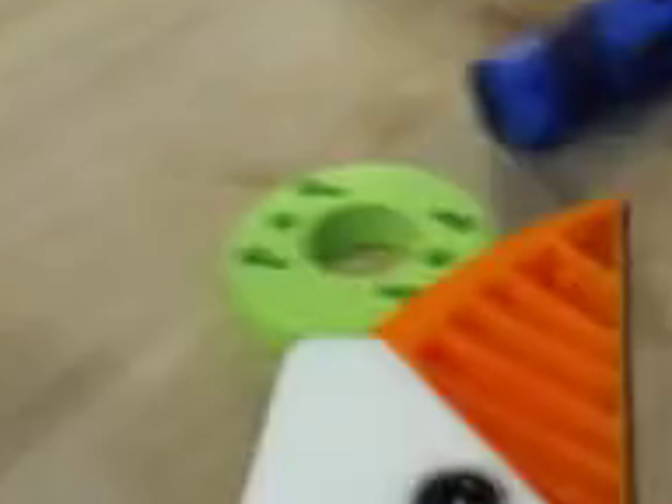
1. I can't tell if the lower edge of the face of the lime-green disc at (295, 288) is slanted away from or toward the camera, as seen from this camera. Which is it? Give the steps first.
Normal (right, down, forward): [-0.15, -0.76, -0.63]
Result: Toward
